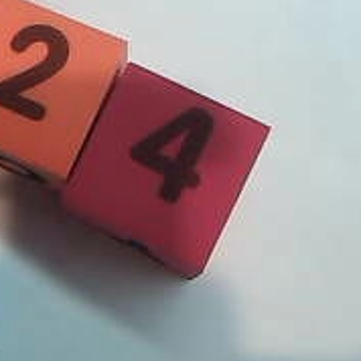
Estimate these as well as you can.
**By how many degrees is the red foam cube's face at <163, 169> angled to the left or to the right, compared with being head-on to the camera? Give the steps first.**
Normal (right, down, forward): x=0.08, y=-0.14, z=-0.99
Result: To the right by 4°.

